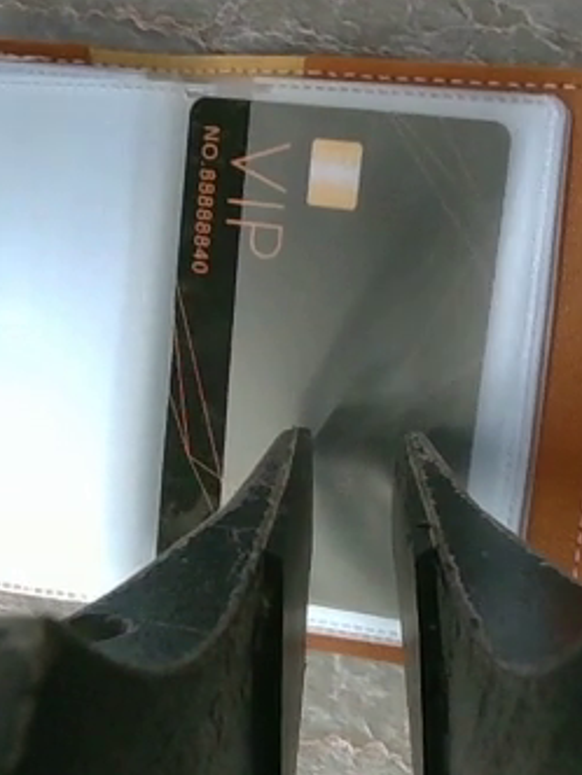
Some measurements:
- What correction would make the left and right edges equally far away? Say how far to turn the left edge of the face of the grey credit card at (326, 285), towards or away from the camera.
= turn it 13 deg towards the camera
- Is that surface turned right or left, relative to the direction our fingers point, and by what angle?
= 15 deg left
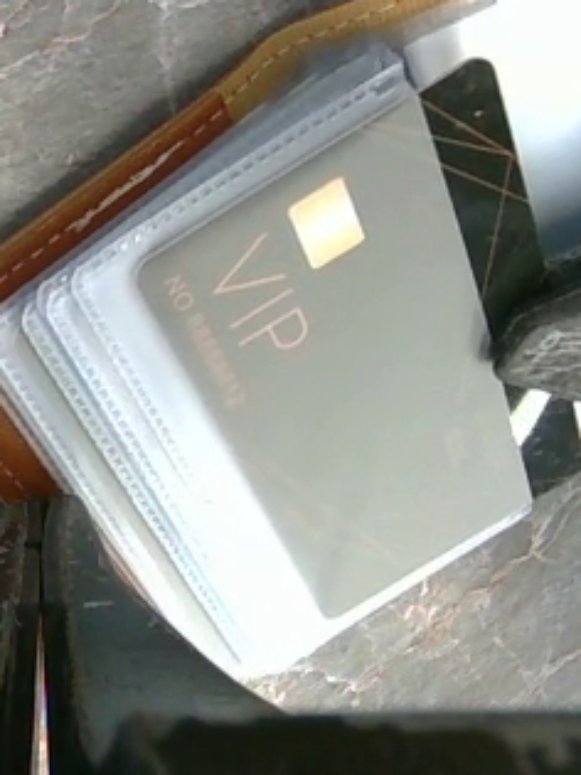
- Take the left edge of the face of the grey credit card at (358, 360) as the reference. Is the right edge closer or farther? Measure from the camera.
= farther
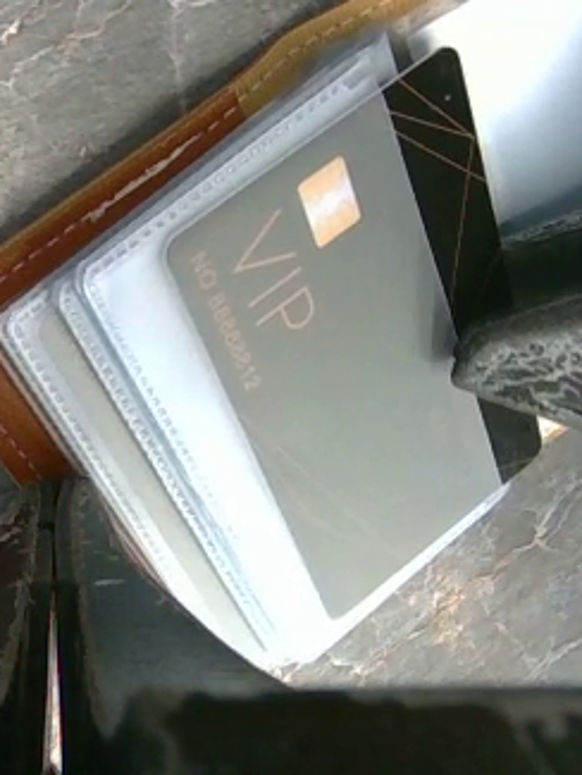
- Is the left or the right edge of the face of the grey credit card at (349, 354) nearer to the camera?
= the left edge
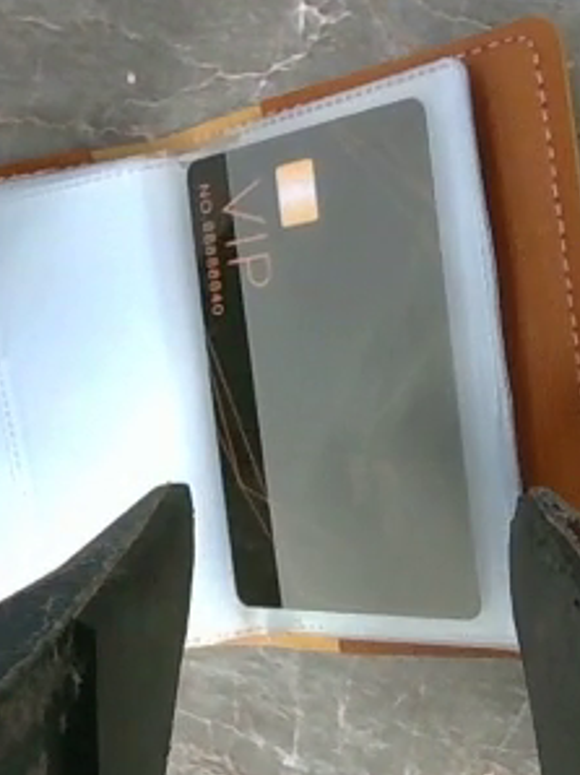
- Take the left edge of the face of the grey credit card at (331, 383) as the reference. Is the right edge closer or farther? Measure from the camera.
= closer
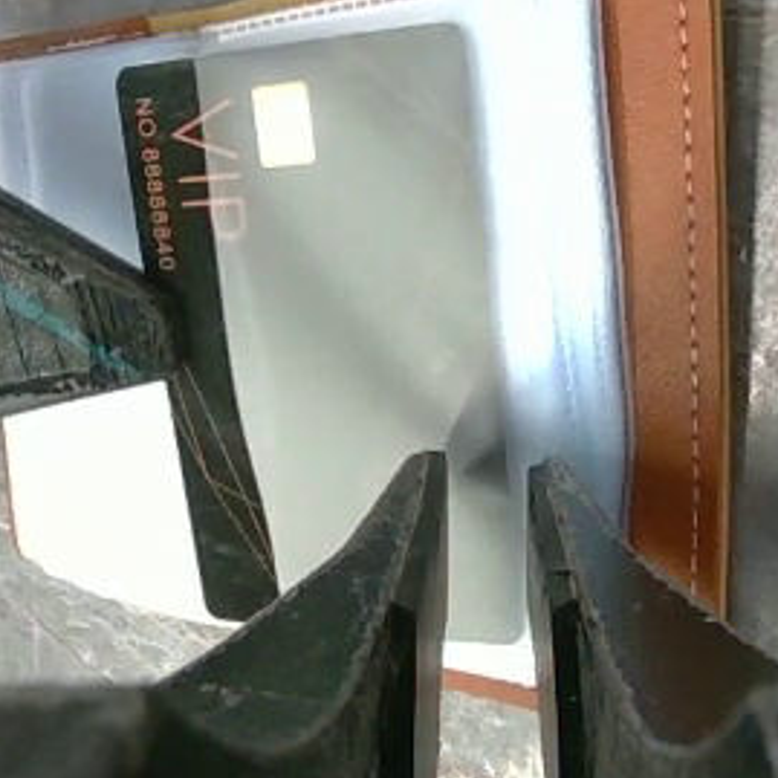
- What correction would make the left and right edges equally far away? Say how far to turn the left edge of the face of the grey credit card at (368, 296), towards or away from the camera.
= turn it 32 deg towards the camera
